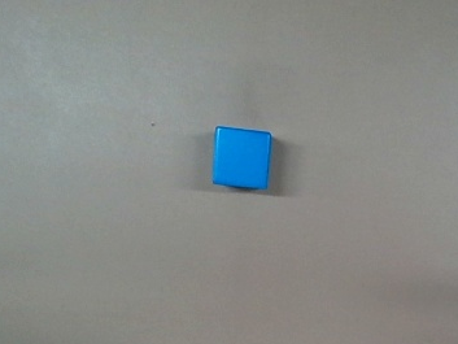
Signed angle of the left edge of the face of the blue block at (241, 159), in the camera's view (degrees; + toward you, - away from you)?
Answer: -2
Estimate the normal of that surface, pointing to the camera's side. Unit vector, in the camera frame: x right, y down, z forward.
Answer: [-0.06, 0.01, -1.00]
